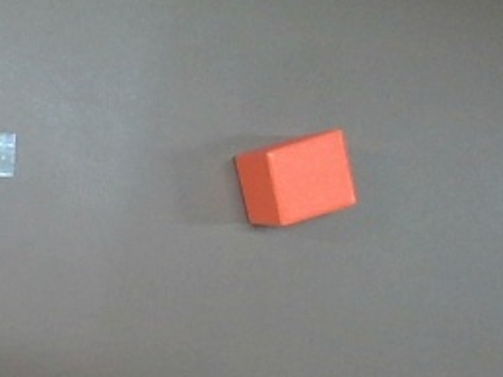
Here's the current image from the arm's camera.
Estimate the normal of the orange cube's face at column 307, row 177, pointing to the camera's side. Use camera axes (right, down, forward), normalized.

[0.42, 0.06, -0.91]

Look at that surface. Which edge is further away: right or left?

the right edge

